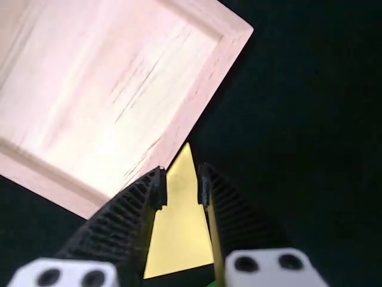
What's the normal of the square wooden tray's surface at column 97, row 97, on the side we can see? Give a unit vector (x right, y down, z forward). [0.06, 0.23, -0.97]
